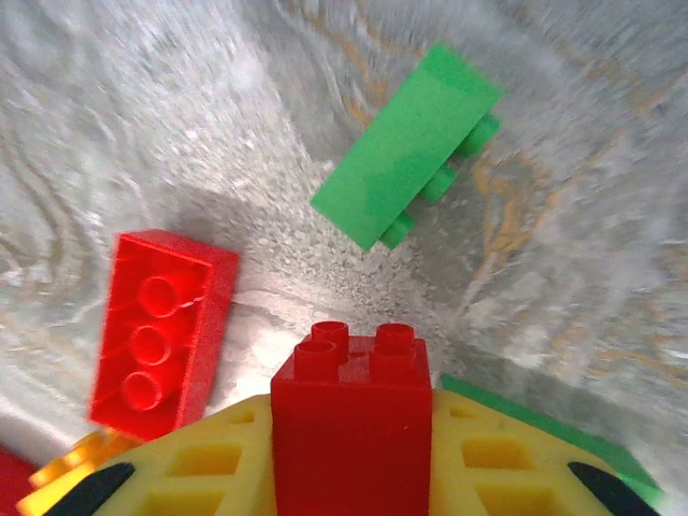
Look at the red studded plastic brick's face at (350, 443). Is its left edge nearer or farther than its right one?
farther

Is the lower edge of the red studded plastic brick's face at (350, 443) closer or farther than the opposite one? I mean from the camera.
farther

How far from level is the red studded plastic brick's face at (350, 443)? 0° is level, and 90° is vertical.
5 degrees

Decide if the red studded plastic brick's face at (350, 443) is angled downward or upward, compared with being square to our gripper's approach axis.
upward

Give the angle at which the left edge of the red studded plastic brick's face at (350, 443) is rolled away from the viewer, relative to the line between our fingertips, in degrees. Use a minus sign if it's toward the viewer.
8

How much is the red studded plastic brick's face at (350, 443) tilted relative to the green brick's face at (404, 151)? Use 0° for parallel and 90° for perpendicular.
6 degrees

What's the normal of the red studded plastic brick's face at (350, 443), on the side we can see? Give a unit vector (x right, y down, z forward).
[-0.14, 0.22, -0.97]

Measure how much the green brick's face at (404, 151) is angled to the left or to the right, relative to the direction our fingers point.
to the left by 10 degrees

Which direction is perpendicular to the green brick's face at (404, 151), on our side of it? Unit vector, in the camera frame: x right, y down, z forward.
[-0.17, 0.13, -0.98]

